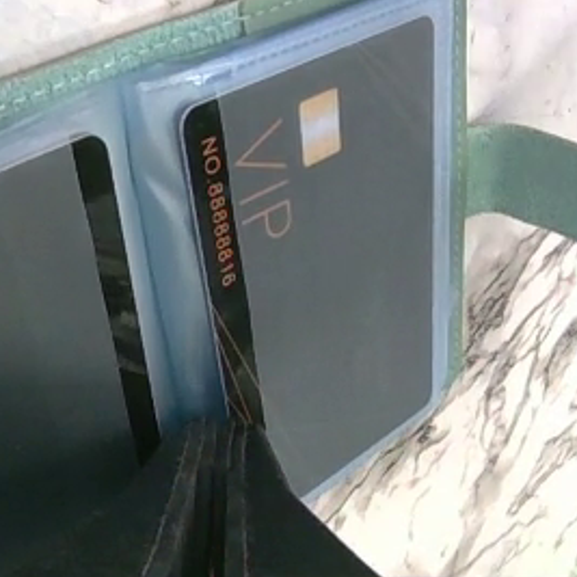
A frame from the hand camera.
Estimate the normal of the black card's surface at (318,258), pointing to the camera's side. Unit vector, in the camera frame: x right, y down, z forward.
x=0.69, y=0.31, z=-0.66
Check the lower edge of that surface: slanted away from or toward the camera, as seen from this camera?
away
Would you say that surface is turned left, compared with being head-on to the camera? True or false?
false
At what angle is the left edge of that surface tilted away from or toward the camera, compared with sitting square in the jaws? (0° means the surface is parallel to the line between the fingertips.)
42° toward
